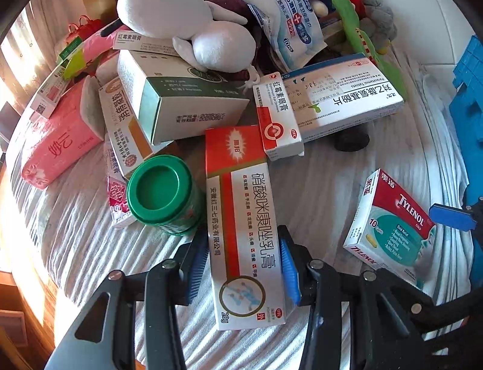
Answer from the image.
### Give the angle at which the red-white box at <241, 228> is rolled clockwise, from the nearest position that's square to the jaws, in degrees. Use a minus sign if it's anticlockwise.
-6

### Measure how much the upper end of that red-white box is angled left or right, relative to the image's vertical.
left by 5 degrees

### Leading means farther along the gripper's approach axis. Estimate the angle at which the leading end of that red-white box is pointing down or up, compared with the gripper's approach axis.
up by 53 degrees

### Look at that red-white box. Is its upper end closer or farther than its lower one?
farther

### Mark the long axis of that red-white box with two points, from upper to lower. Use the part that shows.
<233, 126> and <251, 329>

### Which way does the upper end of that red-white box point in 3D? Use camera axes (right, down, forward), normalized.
x=-0.09, y=-0.93, z=0.35

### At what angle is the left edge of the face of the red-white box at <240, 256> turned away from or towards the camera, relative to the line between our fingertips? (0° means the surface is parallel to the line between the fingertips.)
0 degrees

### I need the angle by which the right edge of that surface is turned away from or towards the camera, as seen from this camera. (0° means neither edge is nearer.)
away by 1 degree

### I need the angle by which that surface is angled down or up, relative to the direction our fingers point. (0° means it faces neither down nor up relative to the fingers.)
up by 39 degrees

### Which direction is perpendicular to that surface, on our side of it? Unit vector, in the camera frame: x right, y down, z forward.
x=0.02, y=-0.38, z=-0.93

